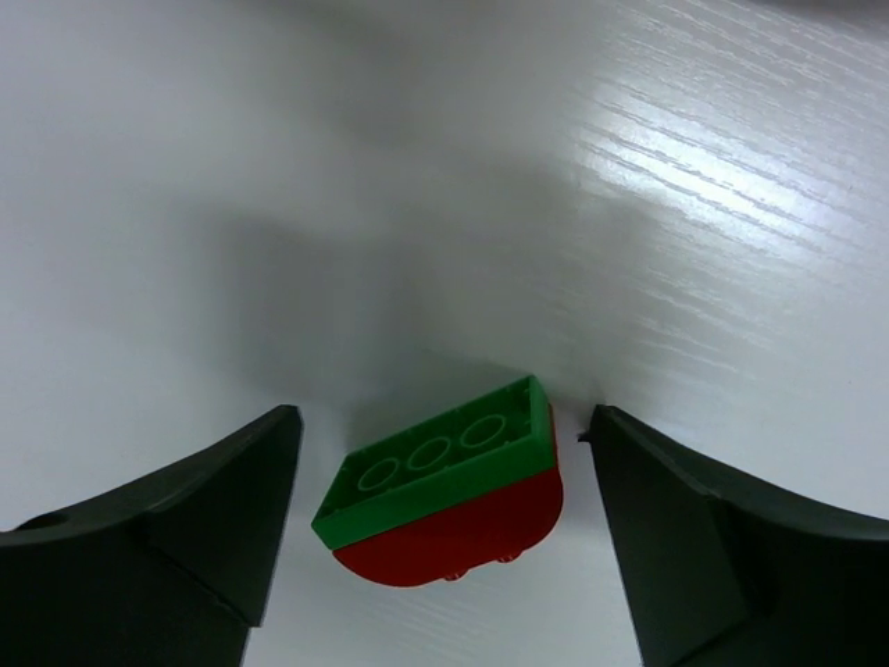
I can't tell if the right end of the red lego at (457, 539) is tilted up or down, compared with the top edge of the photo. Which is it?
Up

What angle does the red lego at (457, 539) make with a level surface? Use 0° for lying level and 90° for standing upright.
0 deg

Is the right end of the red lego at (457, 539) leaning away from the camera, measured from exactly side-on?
No

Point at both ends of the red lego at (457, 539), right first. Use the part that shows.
(571, 501) and (338, 578)

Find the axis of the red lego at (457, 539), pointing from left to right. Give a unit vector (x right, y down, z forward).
(0.88, -0.39, -0.28)

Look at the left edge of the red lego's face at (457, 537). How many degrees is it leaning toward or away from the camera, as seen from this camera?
8 deg away from the camera

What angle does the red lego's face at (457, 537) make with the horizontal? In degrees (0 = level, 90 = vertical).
1 deg

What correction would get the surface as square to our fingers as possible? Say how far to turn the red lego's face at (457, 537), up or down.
Turn it 26 deg down

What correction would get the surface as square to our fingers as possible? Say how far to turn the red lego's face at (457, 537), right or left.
Turn it 7 deg right

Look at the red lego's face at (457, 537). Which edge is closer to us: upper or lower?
The upper edge

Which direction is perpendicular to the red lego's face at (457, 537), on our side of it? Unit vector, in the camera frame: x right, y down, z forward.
(-0.12, 0.38, -0.92)

